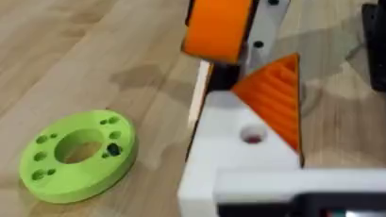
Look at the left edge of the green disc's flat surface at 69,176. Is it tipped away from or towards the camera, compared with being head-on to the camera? Away
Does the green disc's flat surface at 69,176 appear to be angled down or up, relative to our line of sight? Up
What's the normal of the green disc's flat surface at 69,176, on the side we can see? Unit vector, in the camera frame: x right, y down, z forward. x=-0.11, y=-0.67, z=-0.73
